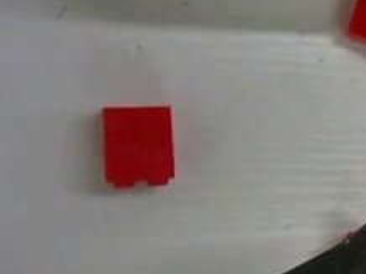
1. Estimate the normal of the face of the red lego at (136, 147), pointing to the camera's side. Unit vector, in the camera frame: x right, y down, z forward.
[0.07, 0.04, -1.00]
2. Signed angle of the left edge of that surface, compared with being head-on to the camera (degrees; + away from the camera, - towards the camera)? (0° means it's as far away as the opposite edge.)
-1
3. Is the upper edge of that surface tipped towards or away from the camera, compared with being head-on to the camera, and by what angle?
Towards the camera by 3 degrees
